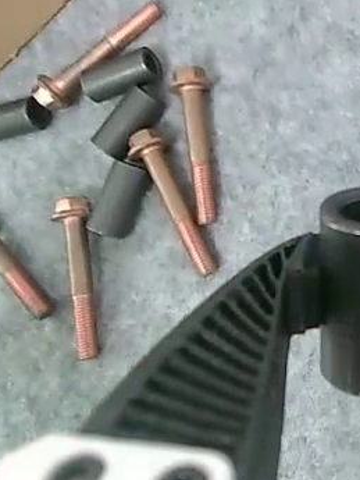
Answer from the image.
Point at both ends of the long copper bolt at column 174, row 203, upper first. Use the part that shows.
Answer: column 139, row 130 and column 209, row 275
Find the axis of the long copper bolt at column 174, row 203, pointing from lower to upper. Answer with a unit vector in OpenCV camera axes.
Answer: (-0.41, -0.88, 0.23)
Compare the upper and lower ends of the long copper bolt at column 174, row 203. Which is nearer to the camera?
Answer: the lower end
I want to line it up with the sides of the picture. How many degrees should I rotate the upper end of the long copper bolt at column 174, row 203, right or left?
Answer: turn it right by 26 deg
